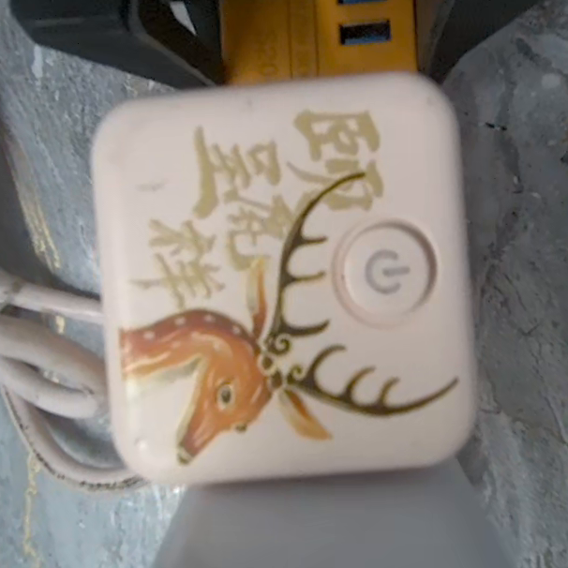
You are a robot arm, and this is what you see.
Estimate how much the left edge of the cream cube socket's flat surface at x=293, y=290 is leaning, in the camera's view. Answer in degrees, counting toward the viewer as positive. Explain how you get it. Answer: Normal (right, down, forward): [-0.09, 0.10, -0.99]
Result: -5
